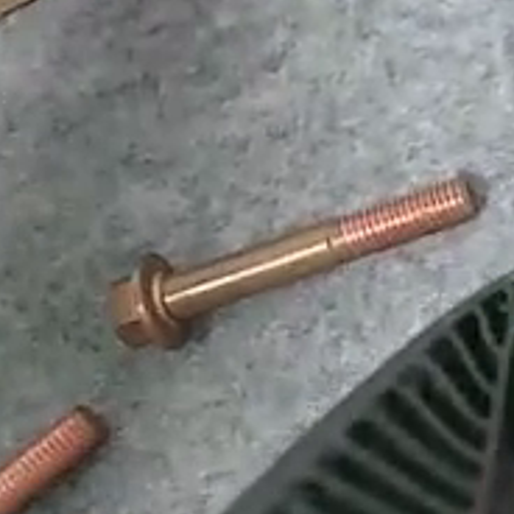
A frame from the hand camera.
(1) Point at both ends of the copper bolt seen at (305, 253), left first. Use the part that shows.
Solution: (112, 319) and (479, 193)
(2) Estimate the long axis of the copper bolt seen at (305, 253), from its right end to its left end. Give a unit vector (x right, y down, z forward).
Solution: (-0.90, 0.31, 0.31)
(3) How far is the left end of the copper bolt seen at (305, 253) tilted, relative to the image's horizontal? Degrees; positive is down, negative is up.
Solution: 19
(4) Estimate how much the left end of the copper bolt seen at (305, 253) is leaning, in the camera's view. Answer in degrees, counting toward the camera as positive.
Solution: -17
